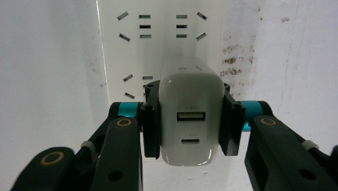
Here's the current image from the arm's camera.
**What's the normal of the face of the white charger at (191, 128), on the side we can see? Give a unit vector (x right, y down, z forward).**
(0.04, 0.31, -0.95)

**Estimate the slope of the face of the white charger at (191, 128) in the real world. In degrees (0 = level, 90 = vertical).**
5 degrees.

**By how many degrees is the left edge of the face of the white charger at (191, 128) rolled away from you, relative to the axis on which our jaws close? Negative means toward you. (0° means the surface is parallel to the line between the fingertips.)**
-2

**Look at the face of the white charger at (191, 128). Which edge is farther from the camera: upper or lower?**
Lower.

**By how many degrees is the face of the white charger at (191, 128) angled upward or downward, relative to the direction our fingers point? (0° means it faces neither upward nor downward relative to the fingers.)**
0 degrees.

